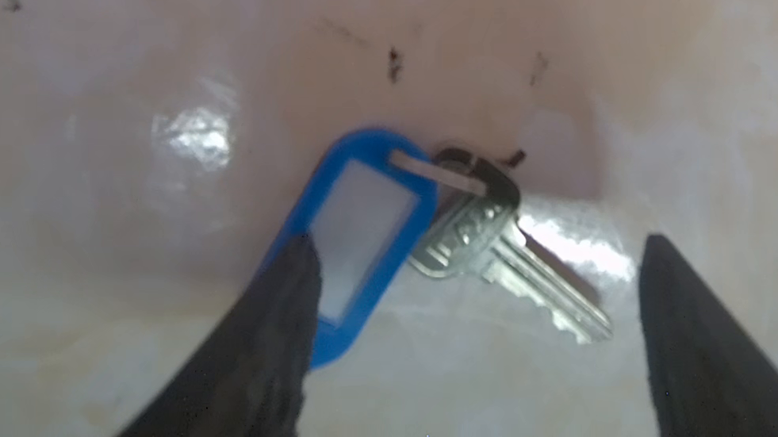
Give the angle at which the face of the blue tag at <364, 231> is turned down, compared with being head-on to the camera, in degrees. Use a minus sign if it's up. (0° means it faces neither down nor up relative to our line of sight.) 36
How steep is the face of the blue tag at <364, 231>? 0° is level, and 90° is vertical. 0°
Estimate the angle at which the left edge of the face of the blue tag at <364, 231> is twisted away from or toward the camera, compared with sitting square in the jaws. toward by 8°
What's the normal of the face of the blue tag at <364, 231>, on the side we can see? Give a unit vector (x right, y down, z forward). [0.02, 0.58, -0.82]
